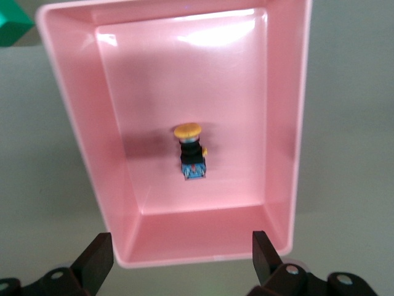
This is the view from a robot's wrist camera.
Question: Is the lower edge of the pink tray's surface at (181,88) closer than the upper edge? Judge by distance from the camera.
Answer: no

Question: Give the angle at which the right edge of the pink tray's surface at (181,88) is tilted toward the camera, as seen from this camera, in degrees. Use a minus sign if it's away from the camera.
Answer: 4

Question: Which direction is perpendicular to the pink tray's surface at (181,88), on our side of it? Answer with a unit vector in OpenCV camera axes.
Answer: x=-0.01, y=0.42, z=-0.91

